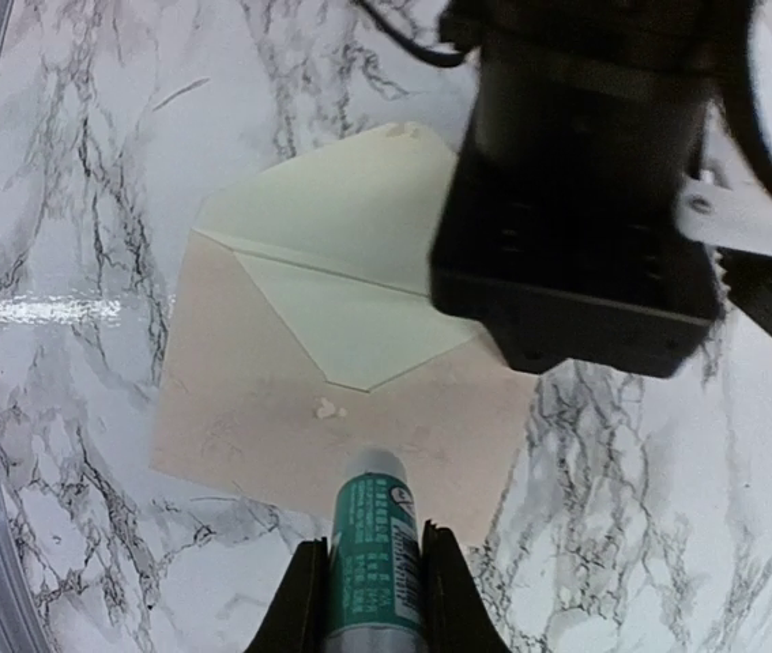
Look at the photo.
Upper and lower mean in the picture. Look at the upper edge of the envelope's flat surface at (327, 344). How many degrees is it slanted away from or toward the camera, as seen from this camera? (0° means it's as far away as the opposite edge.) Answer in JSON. {"direction": "toward", "degrees": 8}
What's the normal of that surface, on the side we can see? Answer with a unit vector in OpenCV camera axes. x=0.06, y=0.10, z=-0.99
